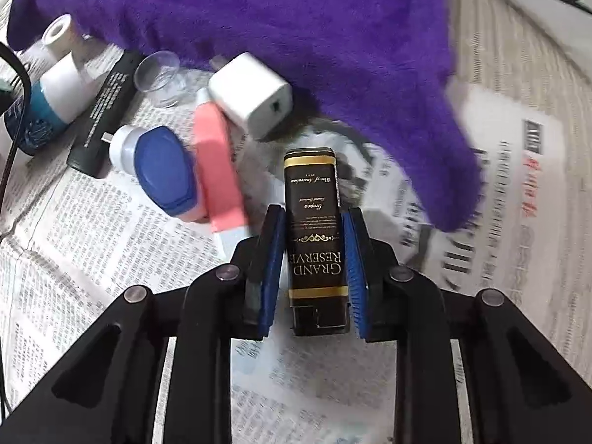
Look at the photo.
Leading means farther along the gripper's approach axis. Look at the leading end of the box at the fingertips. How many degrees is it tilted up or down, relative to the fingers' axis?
Up by 50°.
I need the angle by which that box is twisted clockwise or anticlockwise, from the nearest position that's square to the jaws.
Anticlockwise by 4°.
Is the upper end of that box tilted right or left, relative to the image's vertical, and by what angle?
Left by 3°.
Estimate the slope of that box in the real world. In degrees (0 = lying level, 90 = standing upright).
1°.
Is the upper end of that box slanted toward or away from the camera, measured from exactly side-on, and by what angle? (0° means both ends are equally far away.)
Away from the camera by 6°.
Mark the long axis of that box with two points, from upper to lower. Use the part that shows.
310,148 and 320,335
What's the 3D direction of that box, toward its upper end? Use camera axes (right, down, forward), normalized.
[-0.03, -0.99, 0.16]
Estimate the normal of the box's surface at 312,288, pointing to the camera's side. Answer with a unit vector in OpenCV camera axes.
[-0.07, -0.06, -1.00]
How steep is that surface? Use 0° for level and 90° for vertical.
7°.
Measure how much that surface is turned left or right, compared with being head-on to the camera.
Left by 1°.
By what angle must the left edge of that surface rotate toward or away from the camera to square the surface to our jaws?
Turn it toward the camera by 1°.
